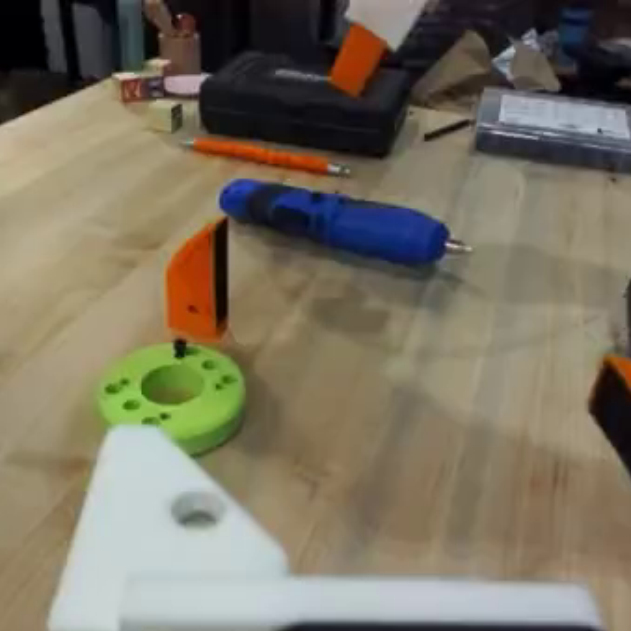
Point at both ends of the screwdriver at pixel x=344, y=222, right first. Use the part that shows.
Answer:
x=468, y=254 and x=221, y=191
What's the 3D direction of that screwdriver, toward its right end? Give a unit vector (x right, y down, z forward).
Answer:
x=0.91, y=0.28, z=-0.32
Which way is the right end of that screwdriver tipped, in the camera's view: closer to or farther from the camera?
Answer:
Closer.
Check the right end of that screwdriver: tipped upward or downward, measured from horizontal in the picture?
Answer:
Down.
